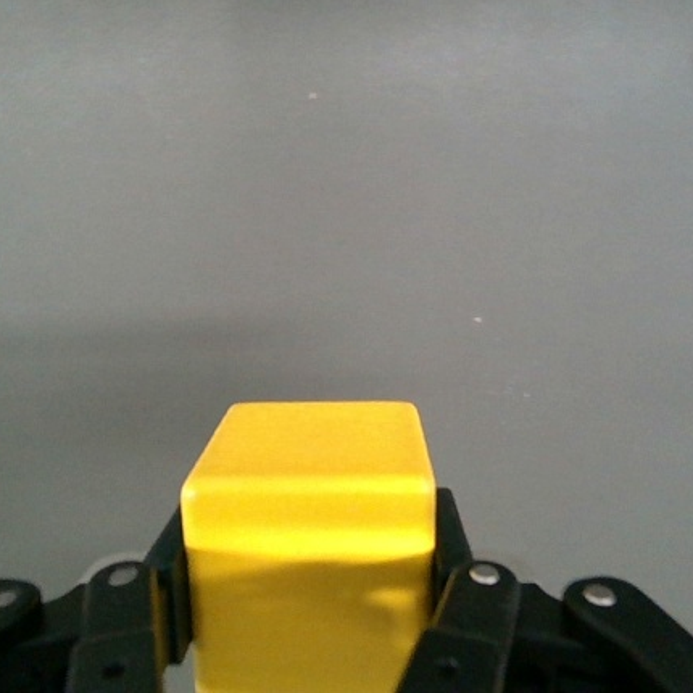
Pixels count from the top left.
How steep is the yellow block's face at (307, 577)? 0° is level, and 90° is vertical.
7°
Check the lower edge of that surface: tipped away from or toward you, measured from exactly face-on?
away
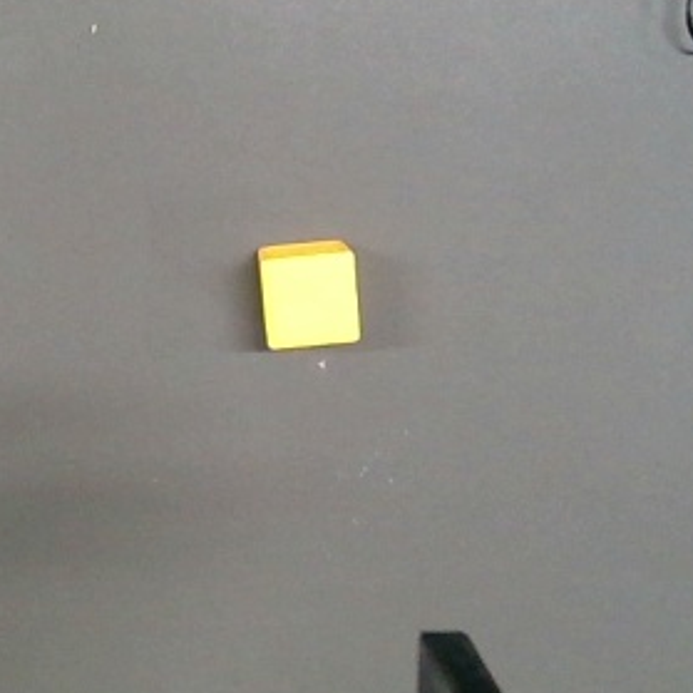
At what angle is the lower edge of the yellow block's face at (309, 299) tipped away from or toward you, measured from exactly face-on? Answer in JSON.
{"direction": "away", "degrees": 10}
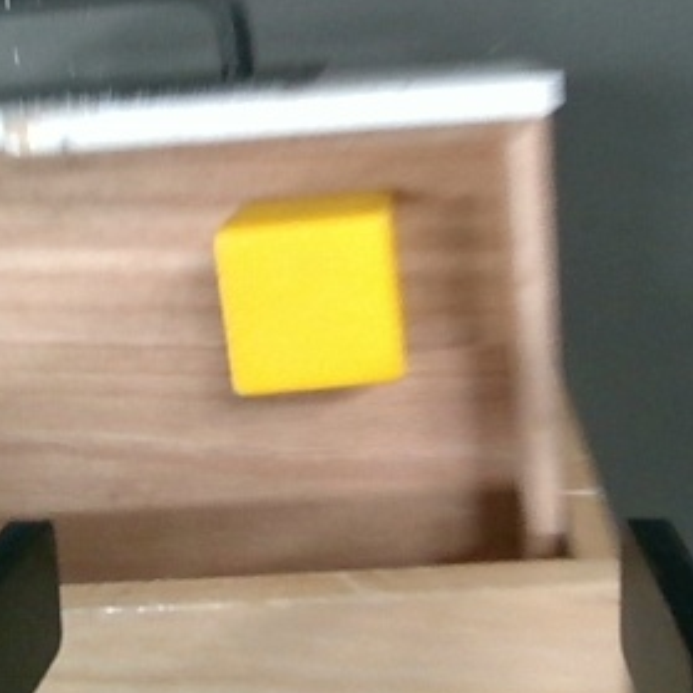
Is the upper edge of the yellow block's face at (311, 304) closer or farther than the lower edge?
closer
